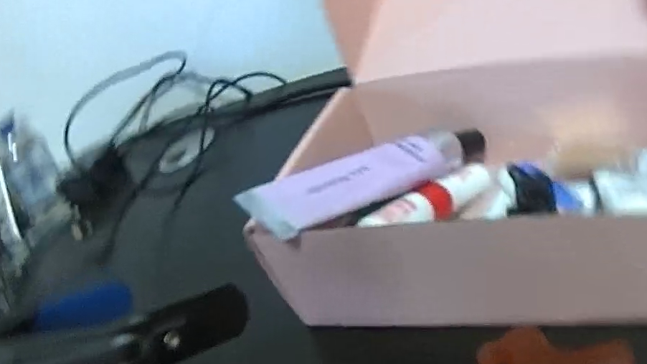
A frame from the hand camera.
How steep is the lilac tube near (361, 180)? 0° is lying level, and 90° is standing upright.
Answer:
18°
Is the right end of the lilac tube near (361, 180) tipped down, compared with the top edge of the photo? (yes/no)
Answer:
no
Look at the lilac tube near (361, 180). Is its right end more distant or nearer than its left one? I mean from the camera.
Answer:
more distant
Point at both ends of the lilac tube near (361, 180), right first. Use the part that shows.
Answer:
(482, 140) and (242, 225)
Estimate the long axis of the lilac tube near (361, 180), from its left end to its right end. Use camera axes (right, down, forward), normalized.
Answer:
x=0.85, y=-0.28, z=0.44
